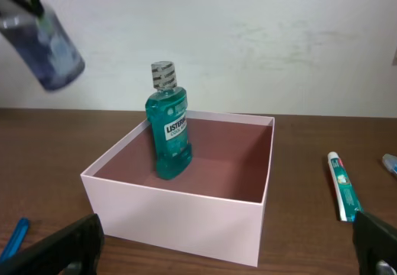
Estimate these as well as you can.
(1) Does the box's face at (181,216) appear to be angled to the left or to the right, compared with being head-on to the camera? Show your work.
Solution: Normal (right, down, forward): x=-0.28, y=0.52, z=-0.80
Result: Left.
